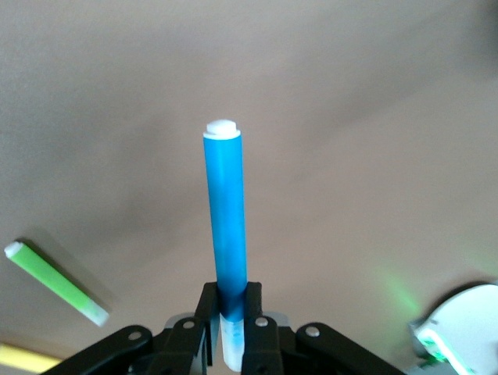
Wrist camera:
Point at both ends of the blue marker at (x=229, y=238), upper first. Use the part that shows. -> (x=223, y=119) and (x=235, y=371)
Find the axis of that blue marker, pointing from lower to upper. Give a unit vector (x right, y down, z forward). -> (-0.01, -0.92, -0.39)
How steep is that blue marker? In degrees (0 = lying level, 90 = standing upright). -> 10 deg
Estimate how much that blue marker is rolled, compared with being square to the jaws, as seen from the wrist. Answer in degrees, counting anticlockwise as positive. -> 0
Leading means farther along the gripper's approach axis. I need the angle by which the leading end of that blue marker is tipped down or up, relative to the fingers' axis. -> 74 deg down
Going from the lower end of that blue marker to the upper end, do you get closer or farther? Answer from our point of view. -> Closer
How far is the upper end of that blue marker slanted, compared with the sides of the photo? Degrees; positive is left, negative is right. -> 3
